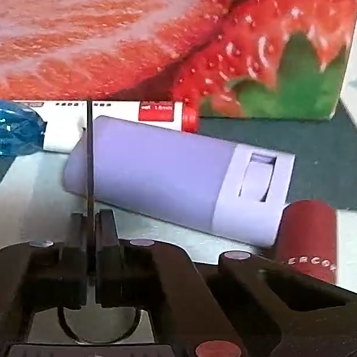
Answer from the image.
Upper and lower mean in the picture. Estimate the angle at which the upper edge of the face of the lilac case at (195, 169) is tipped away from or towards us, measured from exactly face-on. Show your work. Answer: Normal (right, down, forward): [-0.01, -0.65, -0.76]
Result: 41 degrees away
